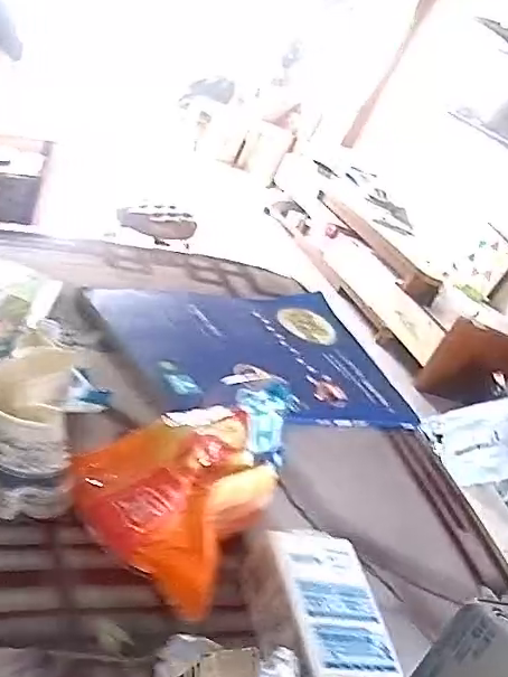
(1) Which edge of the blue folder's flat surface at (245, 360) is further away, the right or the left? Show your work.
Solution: Normal (right, down, forward): x=0.39, y=-0.82, z=-0.41
Result: Right
